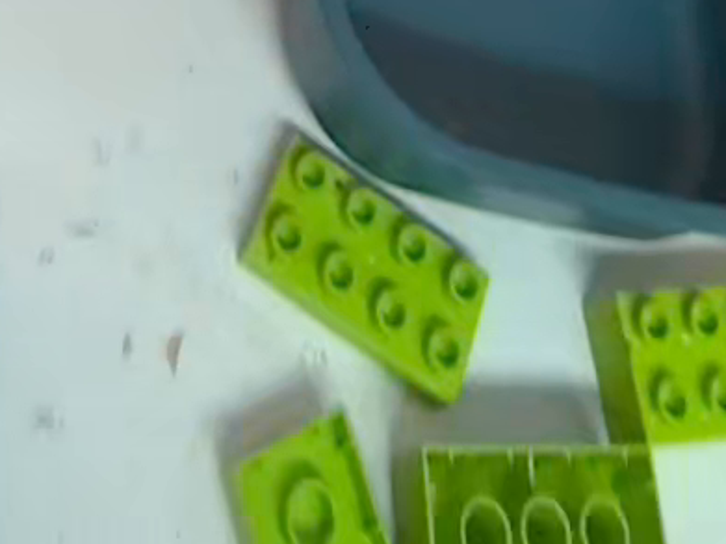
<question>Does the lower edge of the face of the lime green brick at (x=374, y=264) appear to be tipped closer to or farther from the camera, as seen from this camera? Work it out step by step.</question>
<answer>Normal (right, down, forward): x=0.37, y=-0.15, z=-0.92
Result: Closer.</answer>
